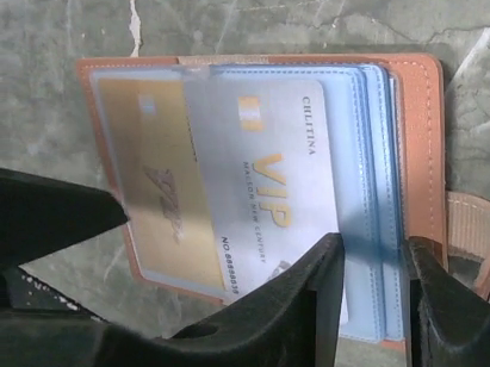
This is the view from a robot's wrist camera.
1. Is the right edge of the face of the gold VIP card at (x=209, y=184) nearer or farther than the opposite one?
Nearer
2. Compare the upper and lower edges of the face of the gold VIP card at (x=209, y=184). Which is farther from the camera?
The lower edge
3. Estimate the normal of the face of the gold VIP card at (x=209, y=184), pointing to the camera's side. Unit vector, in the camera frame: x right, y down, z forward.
(-0.70, 0.32, -0.64)
